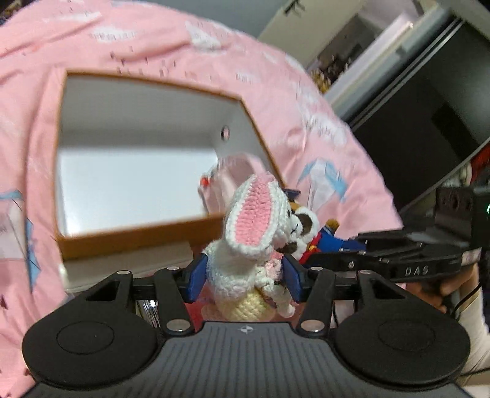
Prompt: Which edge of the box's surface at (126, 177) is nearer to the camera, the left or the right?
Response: left

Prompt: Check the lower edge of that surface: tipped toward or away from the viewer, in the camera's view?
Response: toward

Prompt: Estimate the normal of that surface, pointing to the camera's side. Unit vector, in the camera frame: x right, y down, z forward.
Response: (0.57, -0.47, -0.67)

